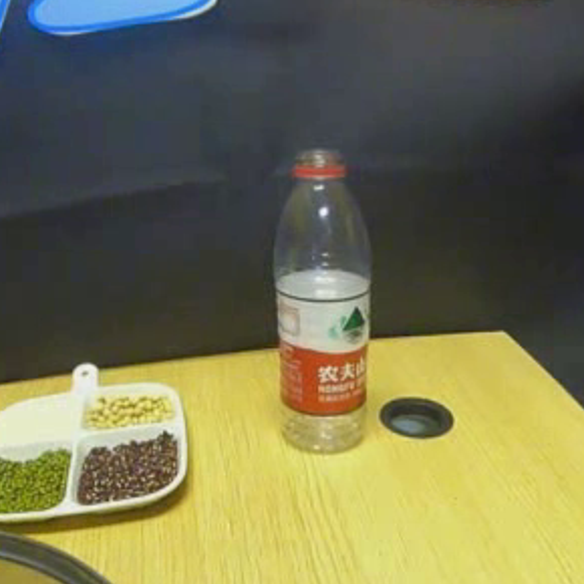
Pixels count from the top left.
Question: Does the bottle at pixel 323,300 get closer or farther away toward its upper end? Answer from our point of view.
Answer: closer

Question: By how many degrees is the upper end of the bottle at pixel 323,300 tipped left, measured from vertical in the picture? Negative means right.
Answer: 1

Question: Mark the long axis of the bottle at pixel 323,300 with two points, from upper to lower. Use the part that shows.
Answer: 318,150 and 321,451

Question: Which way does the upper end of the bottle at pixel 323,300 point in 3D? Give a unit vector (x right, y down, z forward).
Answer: [-0.01, -0.99, -0.16]

